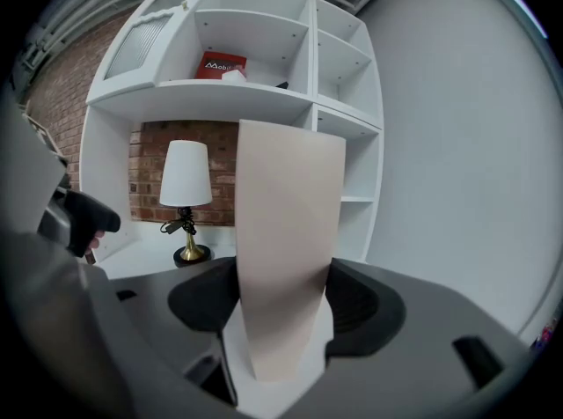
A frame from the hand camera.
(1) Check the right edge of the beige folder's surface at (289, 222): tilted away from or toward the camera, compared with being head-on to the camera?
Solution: away from the camera
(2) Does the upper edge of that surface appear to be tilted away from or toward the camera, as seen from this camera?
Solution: toward the camera
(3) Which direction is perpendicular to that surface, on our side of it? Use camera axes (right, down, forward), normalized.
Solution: x=0.24, y=0.23, z=-0.94
